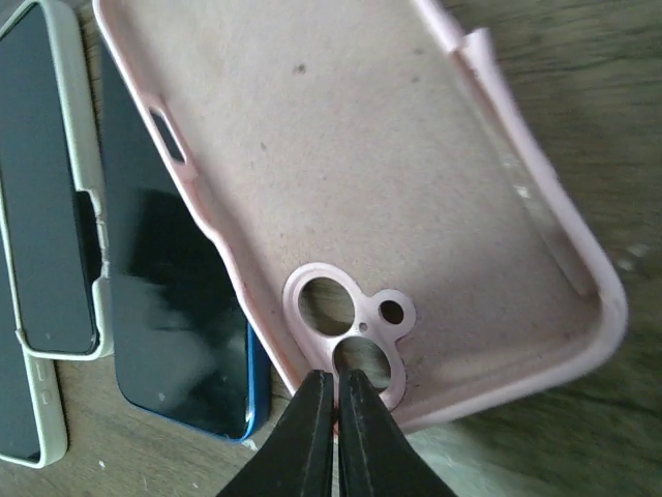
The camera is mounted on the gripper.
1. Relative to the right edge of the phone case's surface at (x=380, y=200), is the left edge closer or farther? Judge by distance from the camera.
farther
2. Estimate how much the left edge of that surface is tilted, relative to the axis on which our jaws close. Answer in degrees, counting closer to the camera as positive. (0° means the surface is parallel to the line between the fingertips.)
-27
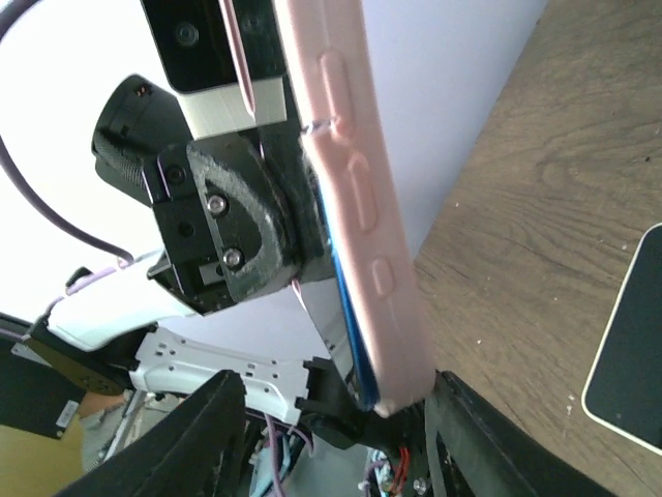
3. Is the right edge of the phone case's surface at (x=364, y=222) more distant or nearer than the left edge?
more distant
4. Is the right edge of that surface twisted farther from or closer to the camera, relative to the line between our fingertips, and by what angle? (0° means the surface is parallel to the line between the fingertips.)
farther by 18 degrees
